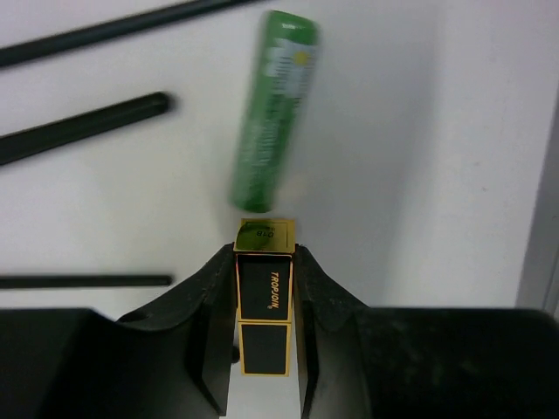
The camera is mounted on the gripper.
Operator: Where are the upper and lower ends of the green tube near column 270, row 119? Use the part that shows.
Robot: column 296, row 16 and column 247, row 210
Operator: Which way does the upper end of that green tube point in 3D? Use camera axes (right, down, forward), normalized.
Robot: x=0.25, y=-0.84, z=-0.48
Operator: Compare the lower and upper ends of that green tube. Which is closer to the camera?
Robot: The upper end.
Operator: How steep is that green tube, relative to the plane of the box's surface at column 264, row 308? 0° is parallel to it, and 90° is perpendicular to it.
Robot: 0°.
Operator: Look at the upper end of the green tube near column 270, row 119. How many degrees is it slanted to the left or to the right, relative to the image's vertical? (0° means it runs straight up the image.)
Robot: To the right by 14°.
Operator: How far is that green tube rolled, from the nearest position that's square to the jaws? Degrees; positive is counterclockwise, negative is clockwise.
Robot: -16
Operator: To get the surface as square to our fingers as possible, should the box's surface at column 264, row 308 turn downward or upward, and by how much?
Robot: Turn it downward by 21°.
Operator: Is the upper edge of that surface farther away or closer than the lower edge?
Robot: Closer.
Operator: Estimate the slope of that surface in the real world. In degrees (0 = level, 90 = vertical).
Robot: 2°.
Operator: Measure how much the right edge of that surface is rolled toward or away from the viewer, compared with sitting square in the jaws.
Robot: Toward the viewer by 3°.
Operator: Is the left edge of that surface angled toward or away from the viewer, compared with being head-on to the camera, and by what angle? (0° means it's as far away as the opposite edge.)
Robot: Away from the viewer by 7°.
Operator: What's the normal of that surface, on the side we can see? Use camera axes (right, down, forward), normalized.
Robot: x=-0.05, y=0.49, z=-0.87
